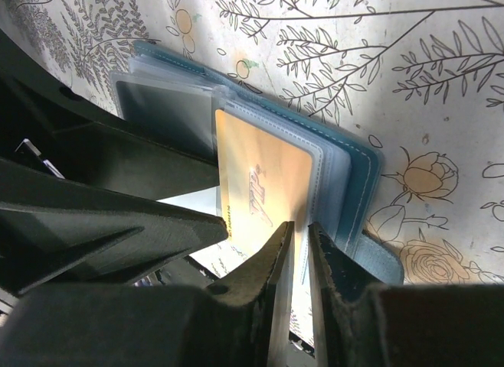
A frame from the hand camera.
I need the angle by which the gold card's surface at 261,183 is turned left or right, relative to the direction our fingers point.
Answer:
left by 37°
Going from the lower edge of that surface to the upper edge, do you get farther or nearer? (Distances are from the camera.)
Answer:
nearer
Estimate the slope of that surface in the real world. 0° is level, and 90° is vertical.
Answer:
5°
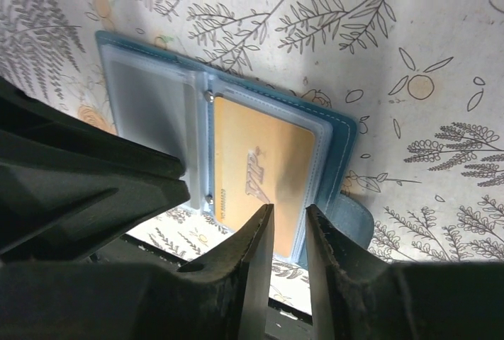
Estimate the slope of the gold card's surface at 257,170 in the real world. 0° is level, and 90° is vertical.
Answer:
2°
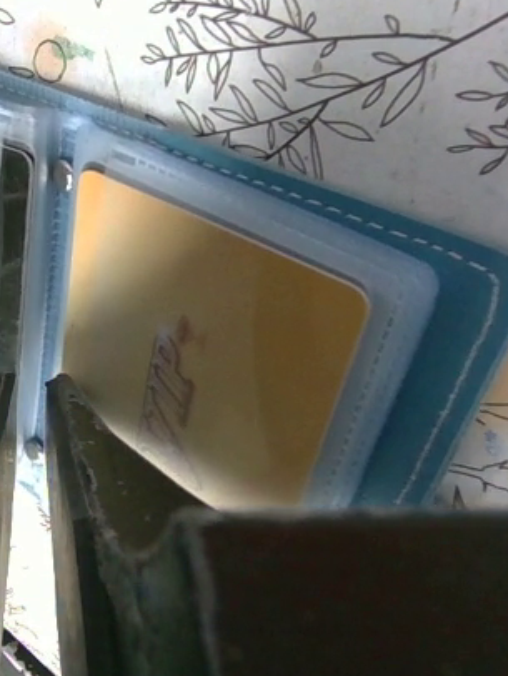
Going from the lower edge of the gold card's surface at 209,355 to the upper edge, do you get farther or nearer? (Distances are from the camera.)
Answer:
nearer
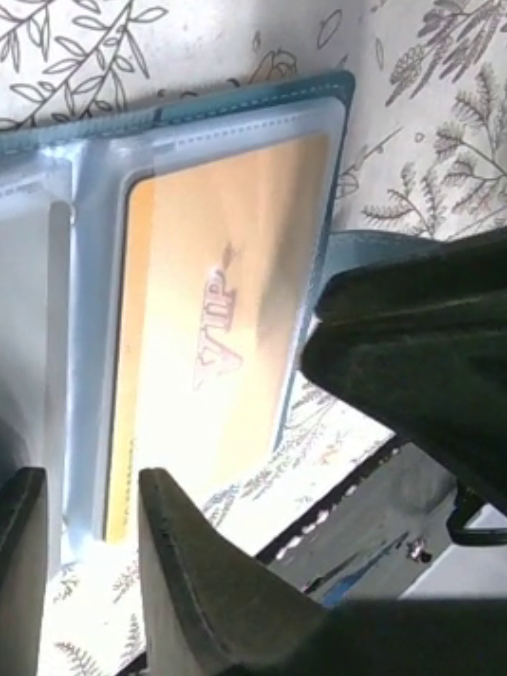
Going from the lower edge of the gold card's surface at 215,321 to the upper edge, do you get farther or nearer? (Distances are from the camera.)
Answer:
nearer
